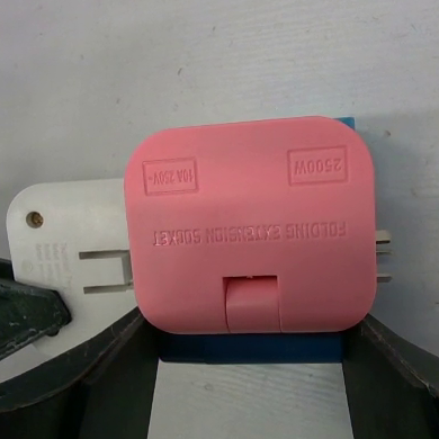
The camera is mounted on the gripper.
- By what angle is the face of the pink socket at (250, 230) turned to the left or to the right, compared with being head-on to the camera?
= 9 degrees left
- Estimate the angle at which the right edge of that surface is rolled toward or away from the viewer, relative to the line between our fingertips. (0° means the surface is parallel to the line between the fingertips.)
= 8 degrees toward
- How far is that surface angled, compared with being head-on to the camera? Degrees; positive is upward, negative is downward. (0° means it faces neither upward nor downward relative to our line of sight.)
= -4
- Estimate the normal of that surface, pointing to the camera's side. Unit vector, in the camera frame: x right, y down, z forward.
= x=-0.22, y=0.05, z=-0.98
